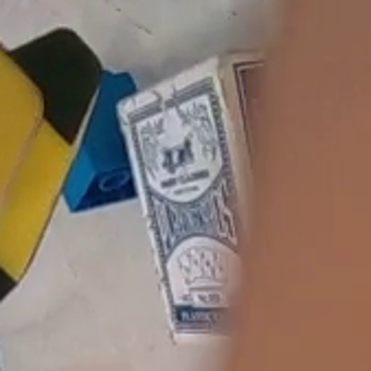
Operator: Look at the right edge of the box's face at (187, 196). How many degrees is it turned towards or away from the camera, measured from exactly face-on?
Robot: 55° towards.
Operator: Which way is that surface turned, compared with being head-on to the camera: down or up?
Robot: Down.
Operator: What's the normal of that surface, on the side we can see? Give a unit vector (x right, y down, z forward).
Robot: x=-0.80, y=0.19, z=-0.56
